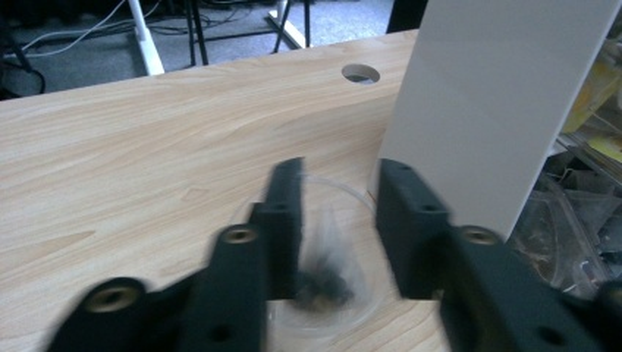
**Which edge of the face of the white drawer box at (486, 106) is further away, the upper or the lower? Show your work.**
Normal (right, down, forward): (-0.92, 0.23, -0.33)
Result: the lower edge

